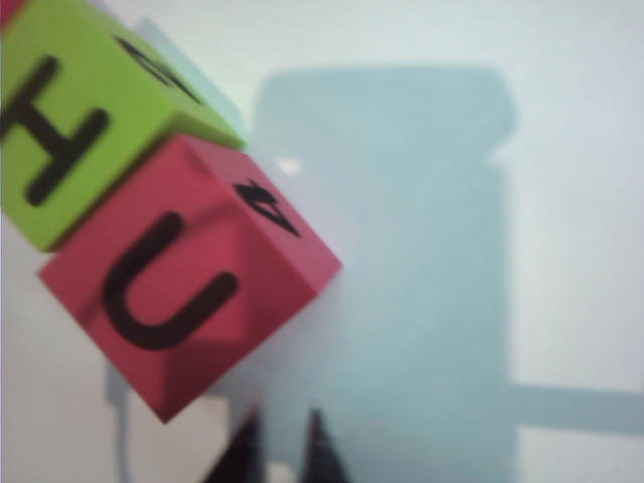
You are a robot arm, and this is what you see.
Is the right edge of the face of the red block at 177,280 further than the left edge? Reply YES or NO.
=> NO
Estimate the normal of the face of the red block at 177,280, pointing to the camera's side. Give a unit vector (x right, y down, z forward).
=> [-0.18, 0.03, -0.98]
